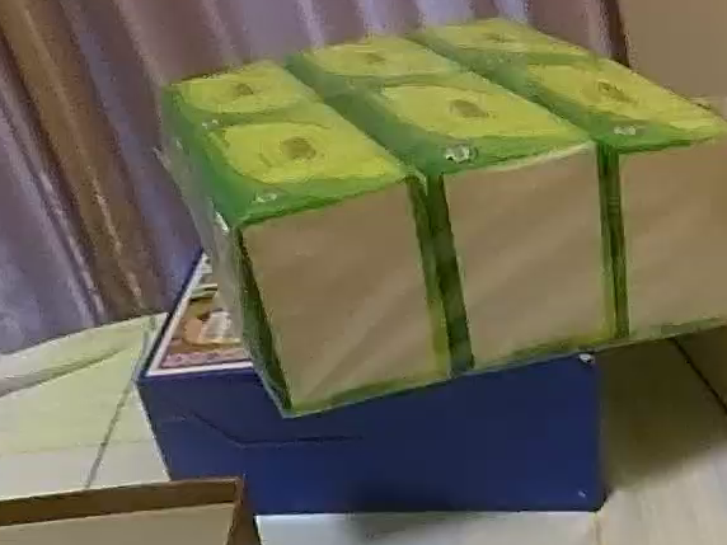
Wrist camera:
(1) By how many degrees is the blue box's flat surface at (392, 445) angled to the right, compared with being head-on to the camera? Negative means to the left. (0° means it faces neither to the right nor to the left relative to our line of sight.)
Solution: -5
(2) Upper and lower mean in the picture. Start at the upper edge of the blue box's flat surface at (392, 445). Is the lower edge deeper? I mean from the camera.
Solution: Yep
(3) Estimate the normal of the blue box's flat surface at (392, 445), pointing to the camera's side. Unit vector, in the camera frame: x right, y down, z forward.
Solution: [-0.08, 0.44, -0.90]
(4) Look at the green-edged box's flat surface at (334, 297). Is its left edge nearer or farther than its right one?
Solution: Nearer
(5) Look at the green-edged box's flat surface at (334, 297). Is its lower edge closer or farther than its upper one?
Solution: Farther
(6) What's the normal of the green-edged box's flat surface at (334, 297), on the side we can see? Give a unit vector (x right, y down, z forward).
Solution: [0.27, 0.39, -0.88]
